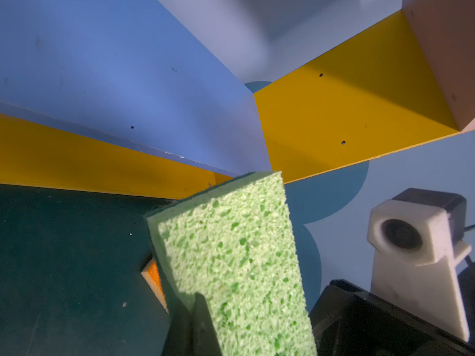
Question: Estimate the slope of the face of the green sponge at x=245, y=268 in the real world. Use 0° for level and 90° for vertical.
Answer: 28°

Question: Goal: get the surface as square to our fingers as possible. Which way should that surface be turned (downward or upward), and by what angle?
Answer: turn it downward by 28°

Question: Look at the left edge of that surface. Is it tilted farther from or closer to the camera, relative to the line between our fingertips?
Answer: closer to the camera

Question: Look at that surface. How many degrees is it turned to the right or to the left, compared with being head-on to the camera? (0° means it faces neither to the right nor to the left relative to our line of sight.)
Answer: to the right by 42°

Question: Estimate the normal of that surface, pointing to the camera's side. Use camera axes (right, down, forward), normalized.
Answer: (0.64, -0.03, -0.77)

